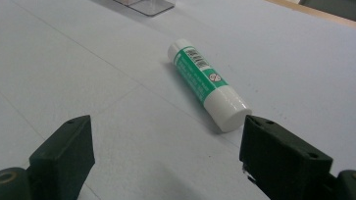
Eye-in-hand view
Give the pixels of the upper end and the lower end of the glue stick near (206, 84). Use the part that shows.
(174, 42) and (239, 126)
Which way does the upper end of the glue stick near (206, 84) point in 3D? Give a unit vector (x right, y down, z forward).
x=-0.43, y=-0.70, z=0.57
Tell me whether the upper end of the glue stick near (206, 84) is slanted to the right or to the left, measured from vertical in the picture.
Left
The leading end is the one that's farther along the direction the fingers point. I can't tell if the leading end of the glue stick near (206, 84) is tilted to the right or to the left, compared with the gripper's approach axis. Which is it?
Left
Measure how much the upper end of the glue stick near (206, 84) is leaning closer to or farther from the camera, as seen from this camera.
Farther by 36 degrees
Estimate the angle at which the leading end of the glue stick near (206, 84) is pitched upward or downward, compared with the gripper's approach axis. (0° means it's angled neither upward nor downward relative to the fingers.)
Up by 34 degrees
